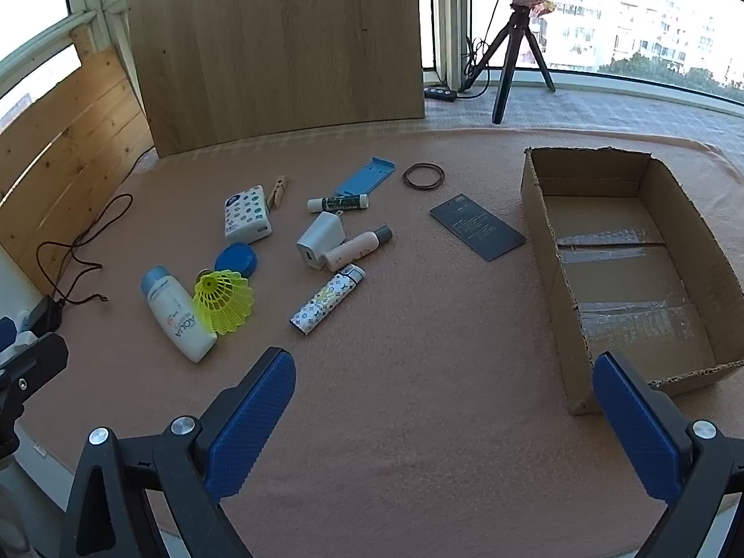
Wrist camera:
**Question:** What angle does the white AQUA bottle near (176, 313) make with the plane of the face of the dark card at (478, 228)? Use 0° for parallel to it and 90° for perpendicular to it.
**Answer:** 4 degrees

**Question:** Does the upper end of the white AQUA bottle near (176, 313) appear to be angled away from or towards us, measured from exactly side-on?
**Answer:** away

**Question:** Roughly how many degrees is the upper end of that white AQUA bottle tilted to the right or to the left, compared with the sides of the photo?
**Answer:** left by 30 degrees

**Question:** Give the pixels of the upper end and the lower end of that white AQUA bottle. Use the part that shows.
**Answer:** (151, 268) and (203, 357)

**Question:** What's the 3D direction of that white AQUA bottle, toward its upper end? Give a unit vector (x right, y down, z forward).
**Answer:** x=-0.72, y=-0.52, z=0.46

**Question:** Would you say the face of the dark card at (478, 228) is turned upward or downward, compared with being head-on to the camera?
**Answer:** up

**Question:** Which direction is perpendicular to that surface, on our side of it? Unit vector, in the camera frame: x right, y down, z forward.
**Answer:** x=-0.18, y=-0.59, z=-0.79

